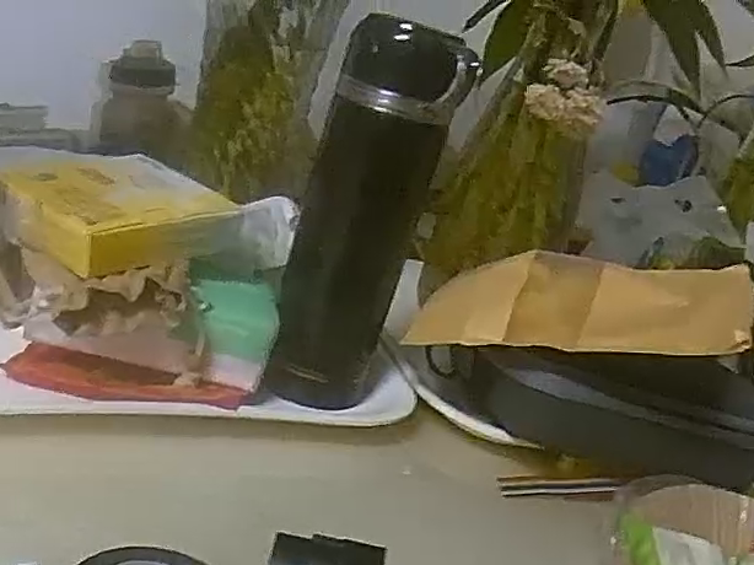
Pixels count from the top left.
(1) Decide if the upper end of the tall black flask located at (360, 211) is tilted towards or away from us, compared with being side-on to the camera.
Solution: Towards.
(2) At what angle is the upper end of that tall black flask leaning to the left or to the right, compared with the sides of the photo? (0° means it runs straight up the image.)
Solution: Right by 16 deg.
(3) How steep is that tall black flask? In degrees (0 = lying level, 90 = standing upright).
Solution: 88 deg.
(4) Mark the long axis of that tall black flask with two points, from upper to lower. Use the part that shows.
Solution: (416, 22) and (304, 404)
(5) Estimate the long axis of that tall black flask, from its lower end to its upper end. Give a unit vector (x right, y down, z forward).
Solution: [0.28, -0.90, -0.34]
